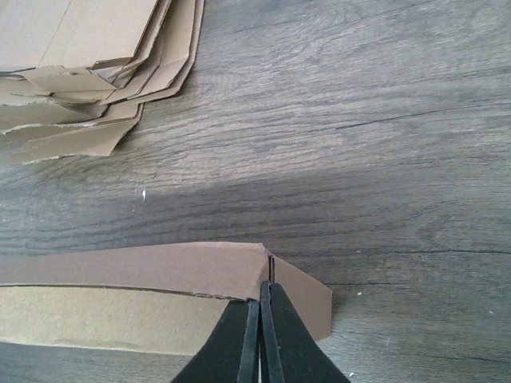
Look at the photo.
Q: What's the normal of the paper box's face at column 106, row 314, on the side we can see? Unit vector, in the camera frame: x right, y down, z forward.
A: (-0.30, -0.11, -0.95)
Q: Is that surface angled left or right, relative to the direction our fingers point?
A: Left.
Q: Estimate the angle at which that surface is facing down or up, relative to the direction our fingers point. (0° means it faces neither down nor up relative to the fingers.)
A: Up by 31 degrees.
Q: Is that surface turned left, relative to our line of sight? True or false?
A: True.
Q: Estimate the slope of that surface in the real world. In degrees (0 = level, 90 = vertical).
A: 14 degrees.
